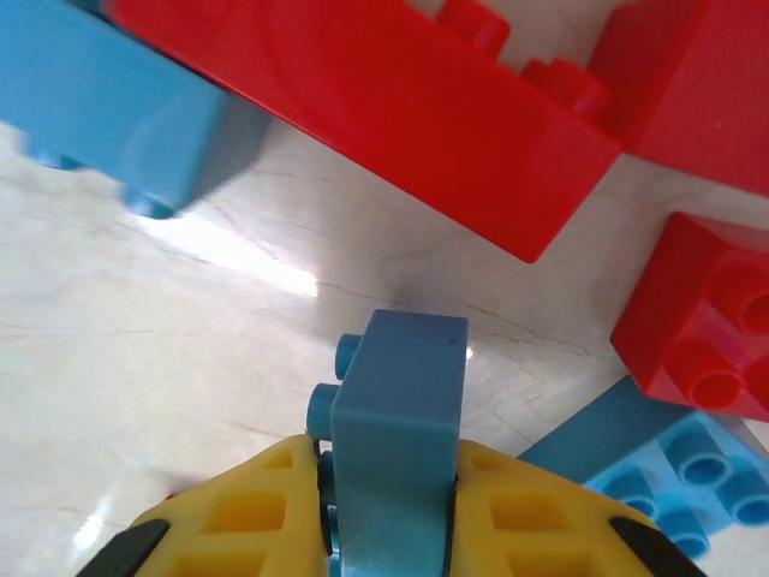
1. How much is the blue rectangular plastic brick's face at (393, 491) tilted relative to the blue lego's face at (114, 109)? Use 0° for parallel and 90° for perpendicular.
4°
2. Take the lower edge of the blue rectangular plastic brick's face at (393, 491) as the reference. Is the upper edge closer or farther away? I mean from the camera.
closer
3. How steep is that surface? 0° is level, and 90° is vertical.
5°
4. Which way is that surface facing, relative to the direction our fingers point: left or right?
left
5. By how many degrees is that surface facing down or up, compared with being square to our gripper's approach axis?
1° down
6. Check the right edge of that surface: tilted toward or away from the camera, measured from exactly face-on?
toward
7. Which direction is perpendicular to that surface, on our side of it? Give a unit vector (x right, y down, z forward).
[-0.17, 0.44, -0.88]
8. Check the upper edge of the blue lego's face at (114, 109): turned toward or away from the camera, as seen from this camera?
toward
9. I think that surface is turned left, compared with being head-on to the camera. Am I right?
yes
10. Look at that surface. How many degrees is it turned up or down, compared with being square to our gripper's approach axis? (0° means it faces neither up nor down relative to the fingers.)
1° down
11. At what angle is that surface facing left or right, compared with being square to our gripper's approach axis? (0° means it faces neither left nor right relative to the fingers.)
6° left
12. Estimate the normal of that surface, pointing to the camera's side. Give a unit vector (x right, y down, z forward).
[-0.10, 0.46, -0.89]
